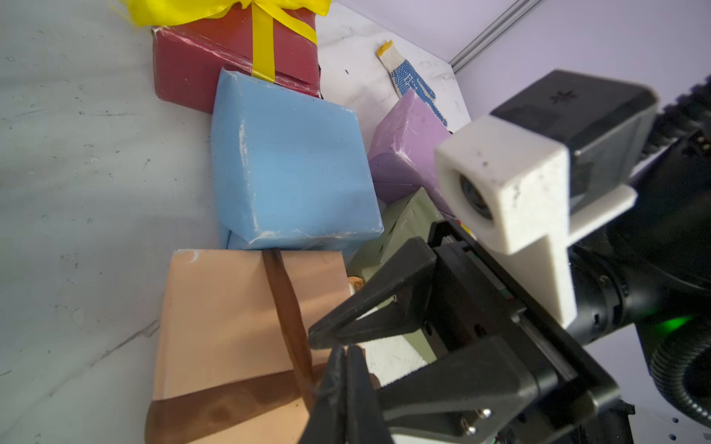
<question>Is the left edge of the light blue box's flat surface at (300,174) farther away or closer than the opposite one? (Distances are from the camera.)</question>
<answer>Closer</answer>
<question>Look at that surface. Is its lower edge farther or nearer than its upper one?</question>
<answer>Nearer</answer>
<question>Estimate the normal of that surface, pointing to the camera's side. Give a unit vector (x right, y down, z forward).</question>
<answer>(0.60, -0.29, -0.75)</answer>
